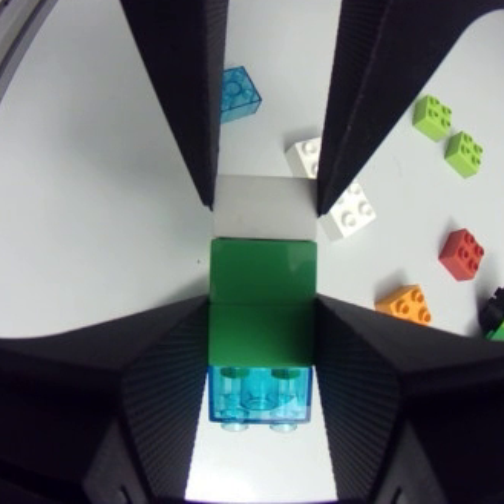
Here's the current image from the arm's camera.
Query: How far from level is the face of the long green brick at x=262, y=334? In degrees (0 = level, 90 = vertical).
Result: 16°
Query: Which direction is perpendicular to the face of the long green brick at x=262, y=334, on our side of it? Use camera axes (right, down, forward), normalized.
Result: (-0.01, -0.08, -1.00)
